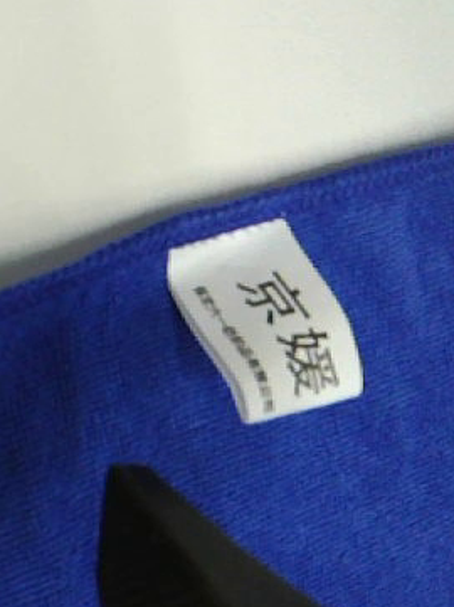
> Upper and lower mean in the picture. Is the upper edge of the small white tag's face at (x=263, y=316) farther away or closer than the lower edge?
farther away
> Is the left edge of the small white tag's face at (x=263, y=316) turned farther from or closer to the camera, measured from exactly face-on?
closer to the camera
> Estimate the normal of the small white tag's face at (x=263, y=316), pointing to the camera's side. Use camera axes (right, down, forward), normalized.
(0.39, -0.50, -0.77)
